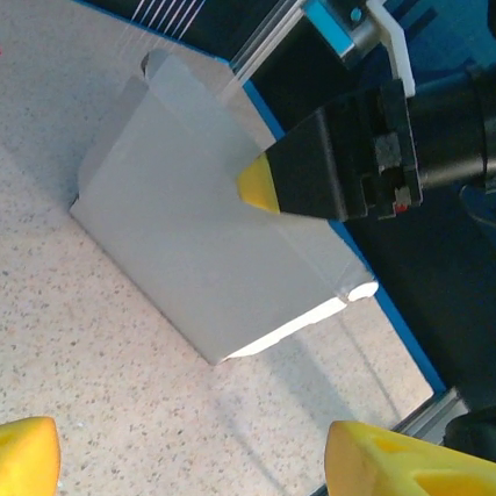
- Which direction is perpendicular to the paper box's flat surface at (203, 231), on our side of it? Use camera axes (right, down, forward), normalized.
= (-0.43, 0.46, -0.78)
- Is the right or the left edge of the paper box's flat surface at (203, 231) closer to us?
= right
